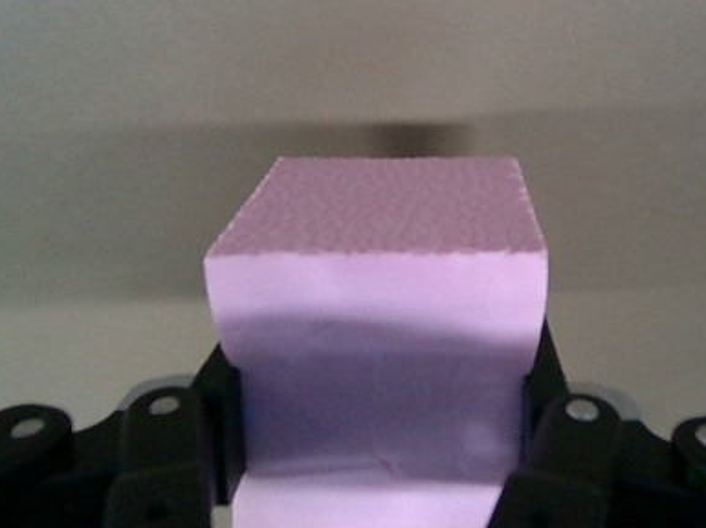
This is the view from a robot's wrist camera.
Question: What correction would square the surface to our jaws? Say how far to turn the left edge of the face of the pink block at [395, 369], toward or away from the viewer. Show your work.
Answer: Normal (right, down, forward): x=-0.10, y=0.43, z=-0.90
Line between the fingertips: x=0.99, y=0.00, z=-0.12
Result: 0 degrees

